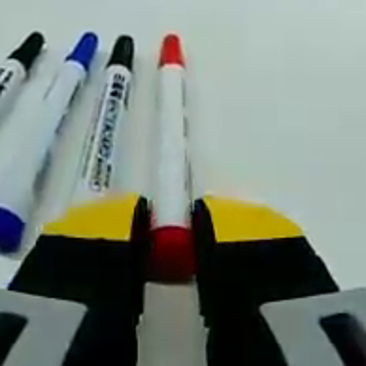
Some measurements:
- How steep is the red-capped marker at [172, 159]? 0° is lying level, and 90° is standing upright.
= 6°
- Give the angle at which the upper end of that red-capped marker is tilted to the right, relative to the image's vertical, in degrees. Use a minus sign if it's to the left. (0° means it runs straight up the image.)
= 0
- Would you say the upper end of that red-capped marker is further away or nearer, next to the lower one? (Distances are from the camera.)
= further away
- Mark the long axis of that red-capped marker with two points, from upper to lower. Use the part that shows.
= [172, 34] and [171, 282]
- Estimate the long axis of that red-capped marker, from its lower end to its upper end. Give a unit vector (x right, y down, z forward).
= x=-0.02, y=-0.70, z=0.71
